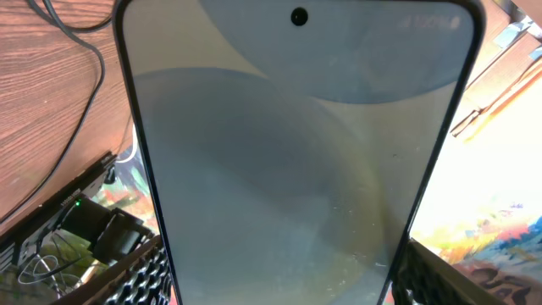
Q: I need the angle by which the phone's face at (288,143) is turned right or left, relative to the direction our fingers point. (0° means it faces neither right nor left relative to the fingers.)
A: Left by 2°
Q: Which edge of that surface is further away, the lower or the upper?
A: Lower
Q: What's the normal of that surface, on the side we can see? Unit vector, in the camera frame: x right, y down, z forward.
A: [-0.04, 0.43, -0.90]
